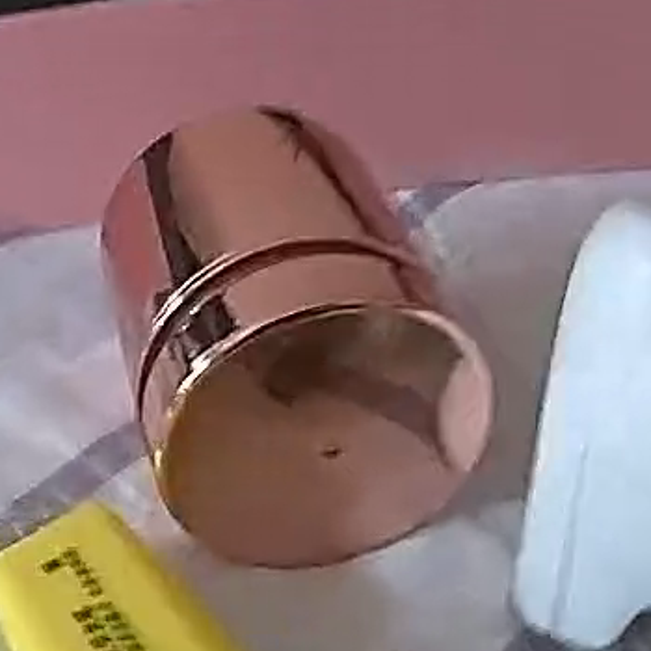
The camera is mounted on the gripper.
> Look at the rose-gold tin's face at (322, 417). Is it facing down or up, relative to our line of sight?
down
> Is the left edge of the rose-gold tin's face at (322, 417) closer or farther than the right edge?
closer
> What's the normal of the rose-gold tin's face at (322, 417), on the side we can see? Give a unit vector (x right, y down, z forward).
(0.32, 0.47, -0.83)
